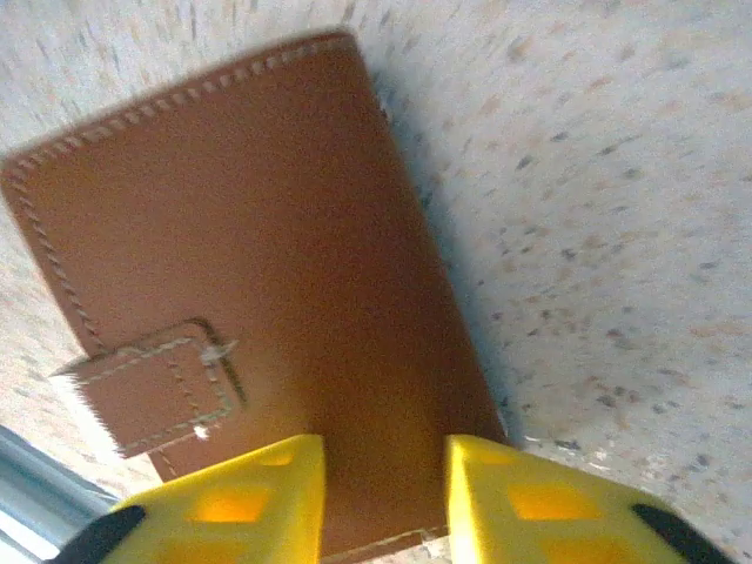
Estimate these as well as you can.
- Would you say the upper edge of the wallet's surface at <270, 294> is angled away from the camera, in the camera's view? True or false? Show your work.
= Normal (right, down, forward): [0.07, 0.11, -0.99]
Result: False.
